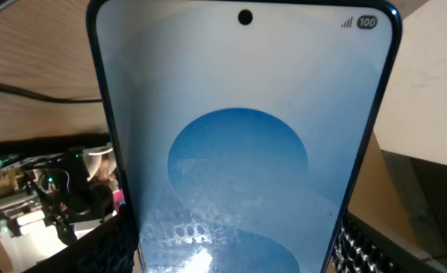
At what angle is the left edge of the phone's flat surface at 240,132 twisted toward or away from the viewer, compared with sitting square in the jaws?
away from the viewer by 1 degree
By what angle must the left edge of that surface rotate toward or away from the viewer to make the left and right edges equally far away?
0 degrees
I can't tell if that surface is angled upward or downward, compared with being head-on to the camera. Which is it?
downward
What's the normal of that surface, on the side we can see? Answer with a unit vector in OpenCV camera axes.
x=-0.07, y=0.42, z=-0.91
